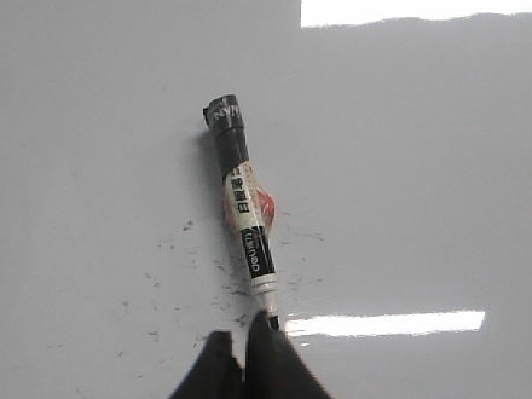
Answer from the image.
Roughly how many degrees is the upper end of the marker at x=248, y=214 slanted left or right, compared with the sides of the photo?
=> Left by 14 degrees.
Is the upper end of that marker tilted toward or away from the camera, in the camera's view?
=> Away.
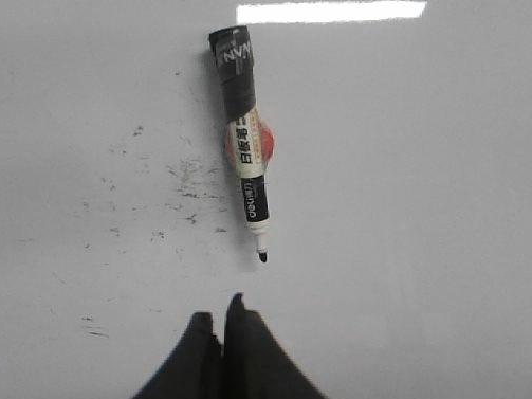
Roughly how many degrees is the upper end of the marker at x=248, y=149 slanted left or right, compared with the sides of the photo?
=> Left by 9 degrees.
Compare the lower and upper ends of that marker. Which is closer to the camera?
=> Upper.
